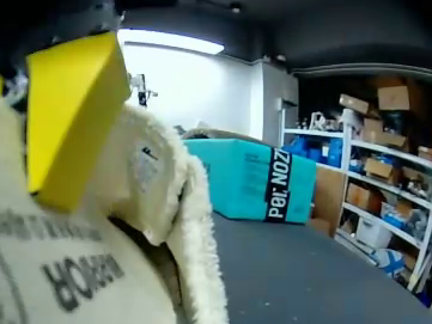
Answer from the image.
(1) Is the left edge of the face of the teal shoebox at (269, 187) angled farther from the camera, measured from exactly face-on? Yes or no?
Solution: no
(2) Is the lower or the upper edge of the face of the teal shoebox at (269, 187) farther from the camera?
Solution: lower
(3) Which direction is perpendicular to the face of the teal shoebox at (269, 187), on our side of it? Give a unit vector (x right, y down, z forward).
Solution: (0.47, 0.08, -0.88)
